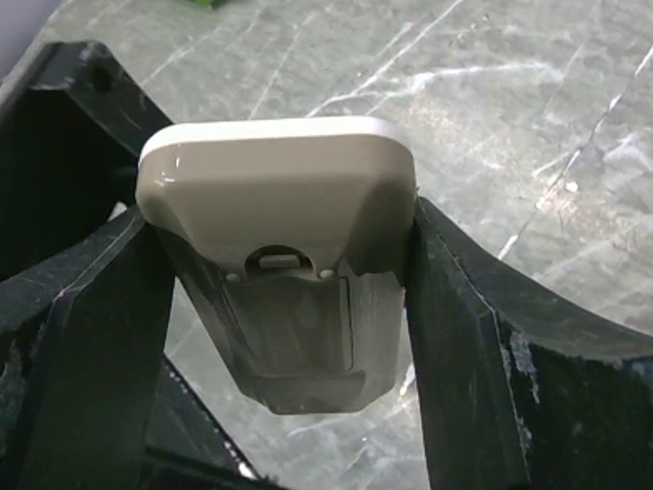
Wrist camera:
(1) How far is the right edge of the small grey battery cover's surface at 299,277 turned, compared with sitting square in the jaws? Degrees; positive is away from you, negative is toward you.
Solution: 1
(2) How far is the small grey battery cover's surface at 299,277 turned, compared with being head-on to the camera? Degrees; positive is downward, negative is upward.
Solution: 58
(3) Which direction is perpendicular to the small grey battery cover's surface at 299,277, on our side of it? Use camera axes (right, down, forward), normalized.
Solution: x=0.02, y=0.82, z=-0.57
